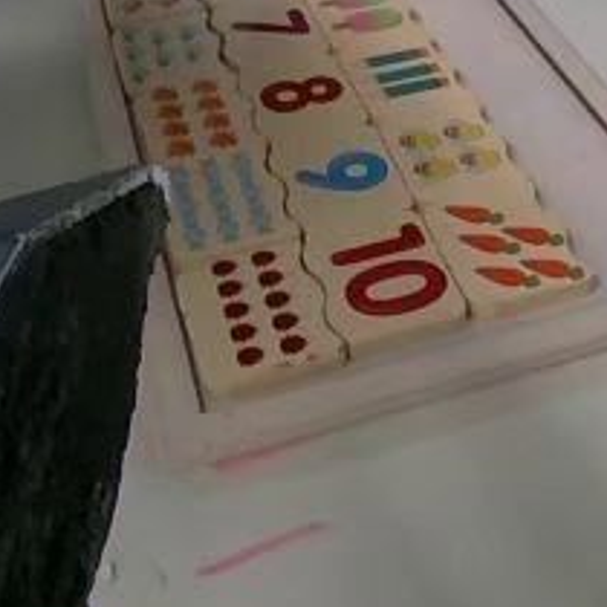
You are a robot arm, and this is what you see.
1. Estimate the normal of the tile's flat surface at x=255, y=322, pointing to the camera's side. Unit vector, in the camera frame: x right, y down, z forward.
x=-0.13, y=-0.70, z=-0.70
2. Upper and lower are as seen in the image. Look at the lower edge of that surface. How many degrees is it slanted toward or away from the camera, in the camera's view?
toward the camera by 45 deg
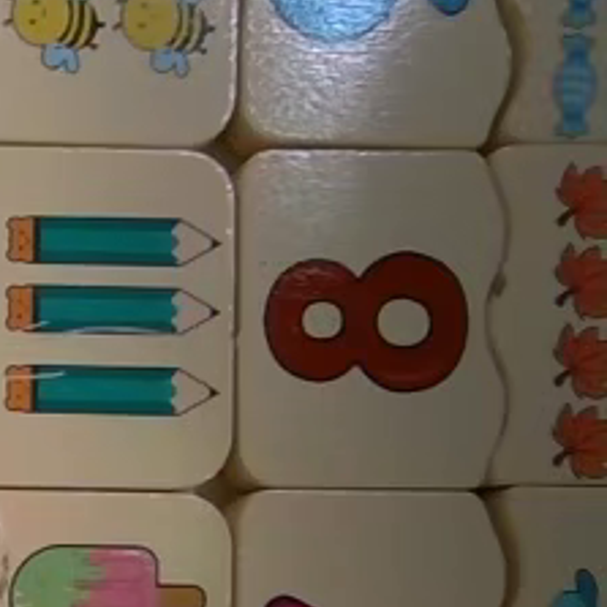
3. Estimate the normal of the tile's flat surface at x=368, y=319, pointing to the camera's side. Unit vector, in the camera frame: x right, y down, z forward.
x=0.45, y=-0.24, z=-0.86
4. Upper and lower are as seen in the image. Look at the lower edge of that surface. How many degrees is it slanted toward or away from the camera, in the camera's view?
toward the camera by 15 deg
